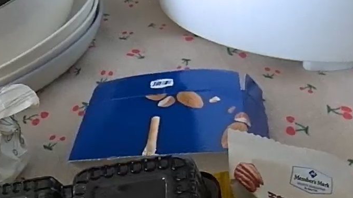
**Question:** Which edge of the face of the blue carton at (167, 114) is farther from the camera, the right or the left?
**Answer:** the left edge

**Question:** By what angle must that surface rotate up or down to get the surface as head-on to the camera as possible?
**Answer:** turn it 49 degrees down

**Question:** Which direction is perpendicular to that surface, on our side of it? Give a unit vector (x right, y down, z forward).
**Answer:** x=-0.16, y=-0.77, z=-0.62

